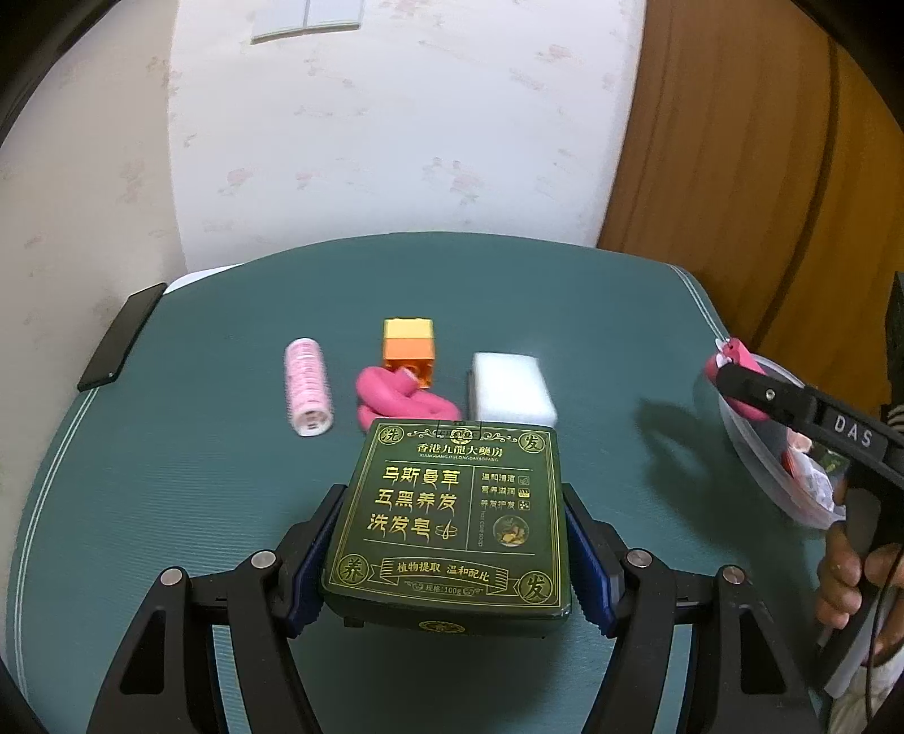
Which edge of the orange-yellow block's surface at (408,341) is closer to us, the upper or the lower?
The lower edge
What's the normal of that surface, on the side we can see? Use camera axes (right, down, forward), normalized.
(0.10, -0.65, -0.75)
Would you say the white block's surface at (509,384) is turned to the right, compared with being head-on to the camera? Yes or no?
Yes
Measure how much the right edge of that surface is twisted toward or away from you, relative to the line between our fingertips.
Away from me by 5 degrees
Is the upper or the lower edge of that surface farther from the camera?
The upper edge
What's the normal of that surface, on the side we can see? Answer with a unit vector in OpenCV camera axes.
(0.09, -0.75, -0.65)
